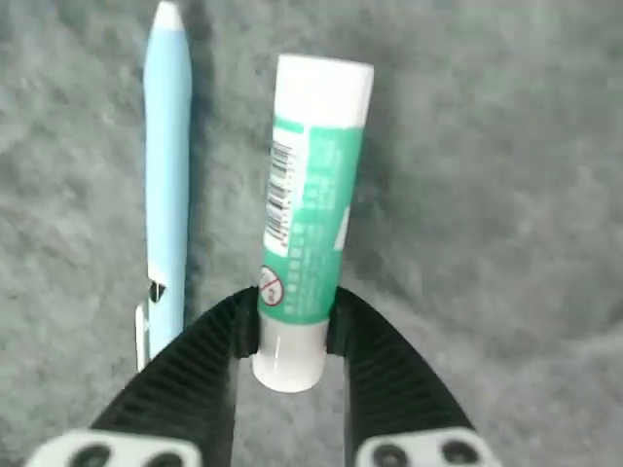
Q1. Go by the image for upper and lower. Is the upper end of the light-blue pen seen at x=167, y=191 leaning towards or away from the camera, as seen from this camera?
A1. Towards

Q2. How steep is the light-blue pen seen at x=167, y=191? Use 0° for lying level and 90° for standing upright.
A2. 0°

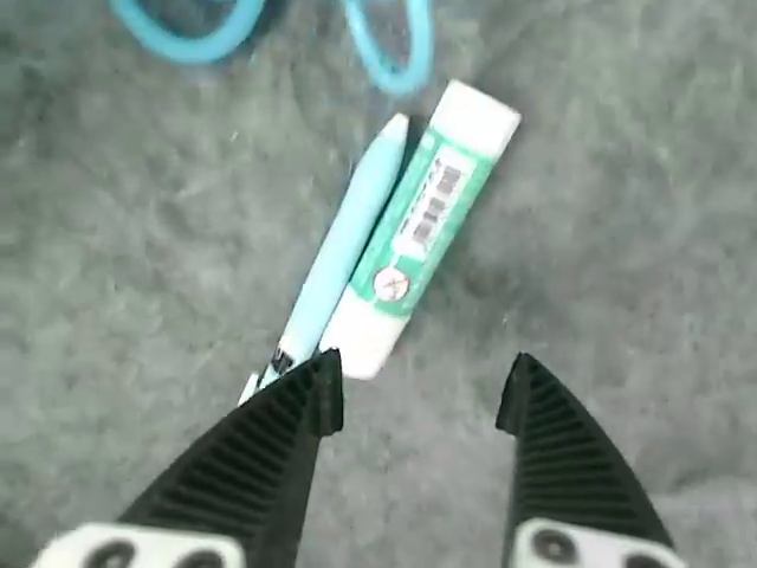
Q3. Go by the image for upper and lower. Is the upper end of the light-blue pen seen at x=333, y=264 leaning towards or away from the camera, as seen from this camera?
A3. Towards

